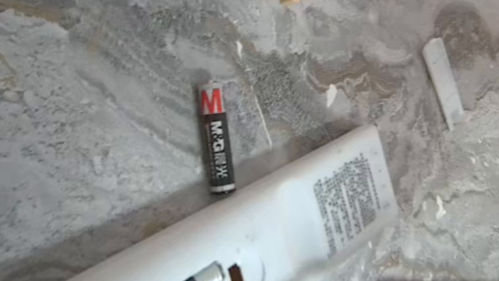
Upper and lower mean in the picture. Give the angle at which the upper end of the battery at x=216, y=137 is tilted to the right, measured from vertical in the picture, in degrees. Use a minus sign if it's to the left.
-8
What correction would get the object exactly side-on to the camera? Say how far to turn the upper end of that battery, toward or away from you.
Turn it toward me by 2 degrees
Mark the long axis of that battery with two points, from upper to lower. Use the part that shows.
x=209, y=83 and x=224, y=193
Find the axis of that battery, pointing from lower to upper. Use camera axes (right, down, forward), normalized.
[-0.16, -0.99, 0.02]
